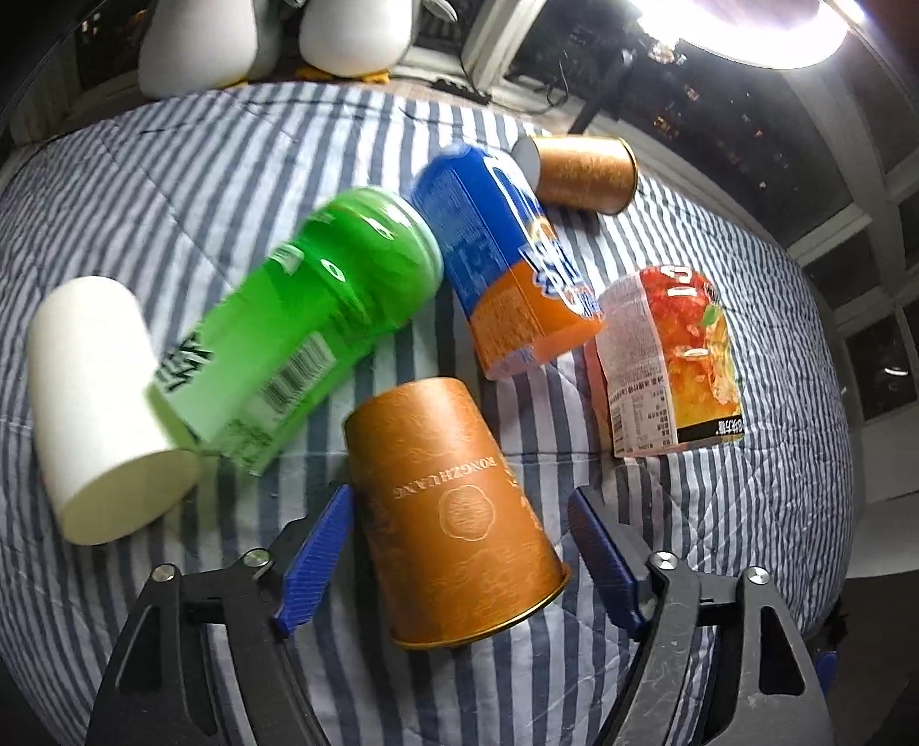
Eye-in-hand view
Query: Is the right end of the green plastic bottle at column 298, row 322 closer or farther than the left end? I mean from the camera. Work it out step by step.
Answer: Ends: right column 420, row 217; left column 193, row 443
Axis, left to right (right, down, forward): [0.59, -0.71, 0.37]
Result: Farther
